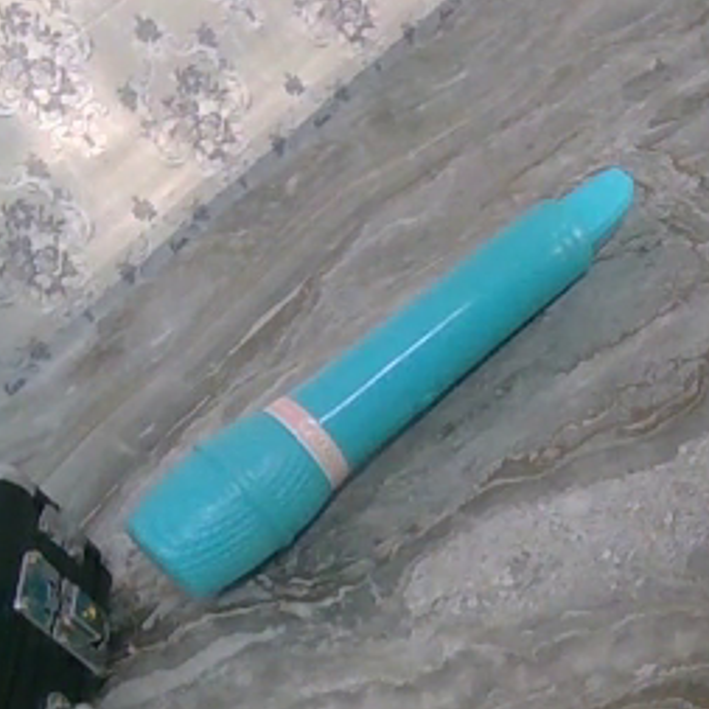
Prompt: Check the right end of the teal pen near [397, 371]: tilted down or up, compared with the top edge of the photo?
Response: up

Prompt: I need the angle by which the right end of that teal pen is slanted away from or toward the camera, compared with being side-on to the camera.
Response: 22° away from the camera

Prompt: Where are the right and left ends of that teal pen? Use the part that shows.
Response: [633, 182] and [157, 565]

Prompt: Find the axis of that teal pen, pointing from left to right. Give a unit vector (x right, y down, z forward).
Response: [0.74, -0.59, 0.33]

